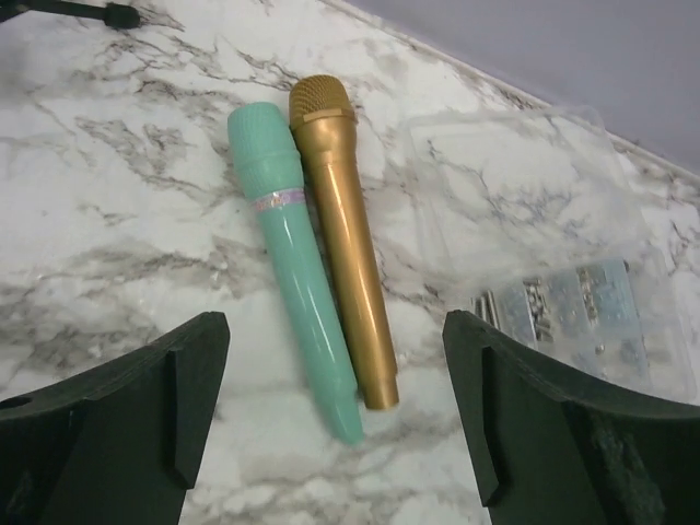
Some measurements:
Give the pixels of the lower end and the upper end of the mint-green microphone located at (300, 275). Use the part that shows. (353, 444) and (246, 105)
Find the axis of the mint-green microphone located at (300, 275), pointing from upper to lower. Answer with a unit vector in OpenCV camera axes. [0.30, 0.95, 0.03]
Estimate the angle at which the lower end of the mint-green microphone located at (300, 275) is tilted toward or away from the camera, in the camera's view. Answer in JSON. {"direction": "away", "degrees": 1}
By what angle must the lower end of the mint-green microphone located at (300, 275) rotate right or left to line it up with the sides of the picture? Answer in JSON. {"turn": "left", "degrees": 18}
